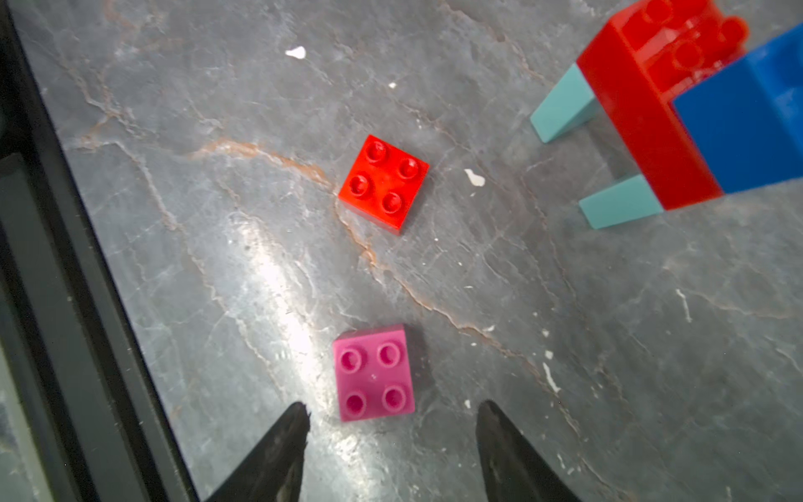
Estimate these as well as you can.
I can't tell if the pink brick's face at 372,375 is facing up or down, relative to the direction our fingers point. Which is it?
up
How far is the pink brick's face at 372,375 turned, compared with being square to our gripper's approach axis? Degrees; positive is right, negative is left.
0
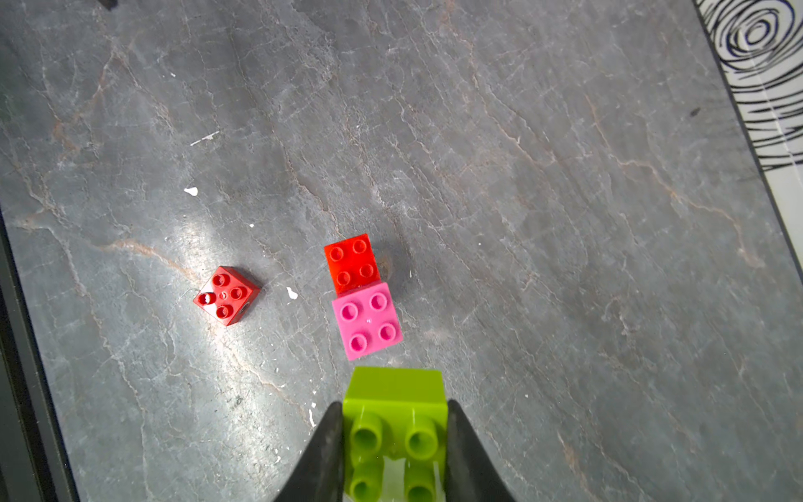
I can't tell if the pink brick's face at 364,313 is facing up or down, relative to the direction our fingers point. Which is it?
up
